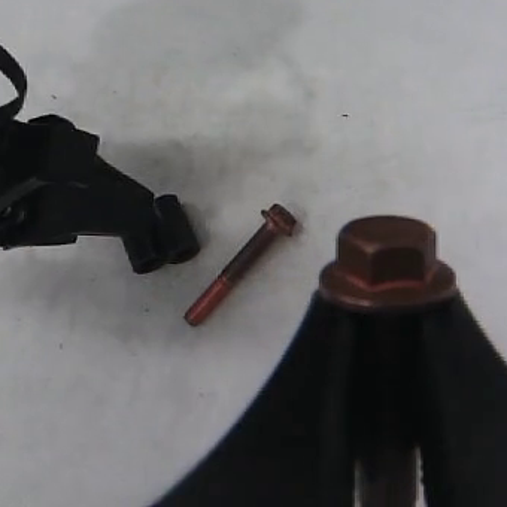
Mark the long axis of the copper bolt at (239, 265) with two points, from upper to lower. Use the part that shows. (287, 210) and (189, 323)
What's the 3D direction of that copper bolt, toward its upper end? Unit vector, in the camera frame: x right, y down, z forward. [0.65, -0.75, -0.16]
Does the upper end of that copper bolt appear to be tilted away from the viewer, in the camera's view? Nope.
